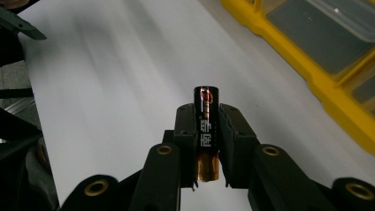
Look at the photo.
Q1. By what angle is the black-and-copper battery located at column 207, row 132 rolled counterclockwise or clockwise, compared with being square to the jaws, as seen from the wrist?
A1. Counterclockwise by 1°.

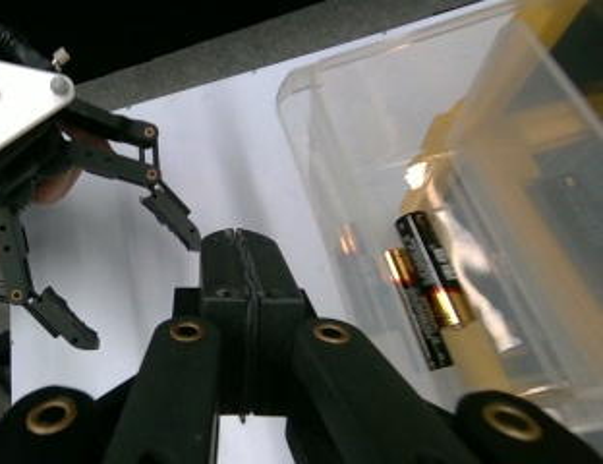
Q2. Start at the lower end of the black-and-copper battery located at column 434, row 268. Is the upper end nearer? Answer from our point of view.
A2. No.

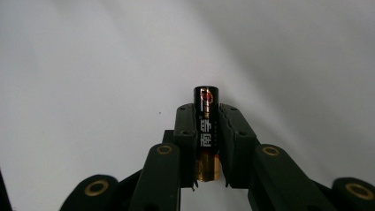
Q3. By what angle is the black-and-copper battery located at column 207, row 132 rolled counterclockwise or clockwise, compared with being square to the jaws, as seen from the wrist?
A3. Counterclockwise by 1°.

